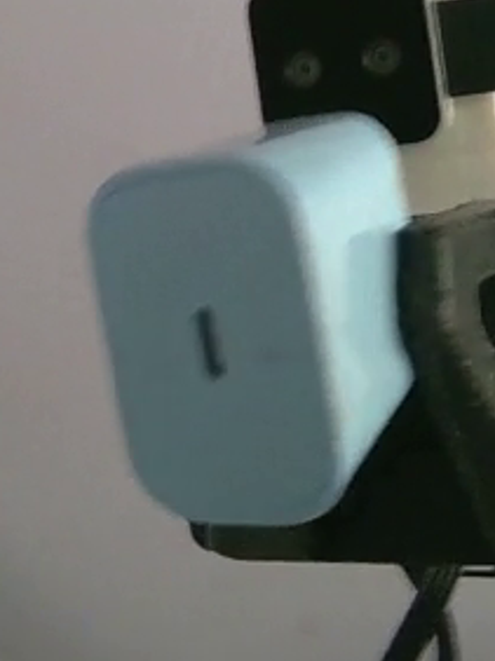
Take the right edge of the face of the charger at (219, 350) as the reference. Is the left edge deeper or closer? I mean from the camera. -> Deeper.
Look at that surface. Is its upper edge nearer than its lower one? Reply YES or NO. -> YES
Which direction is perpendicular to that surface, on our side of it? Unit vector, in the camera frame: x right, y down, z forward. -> x=-0.30, y=0.31, z=-0.90
